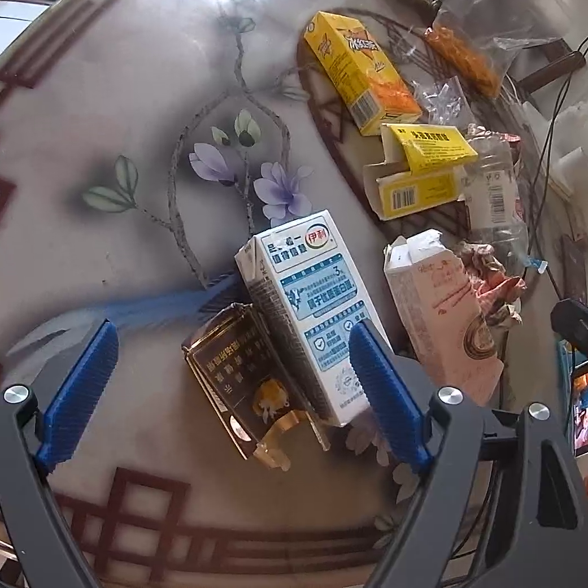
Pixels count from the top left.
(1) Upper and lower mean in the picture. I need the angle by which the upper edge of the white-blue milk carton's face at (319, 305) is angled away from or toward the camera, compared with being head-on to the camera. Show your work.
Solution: Normal (right, down, forward): [0.44, -0.20, -0.88]
Result: away by 11°
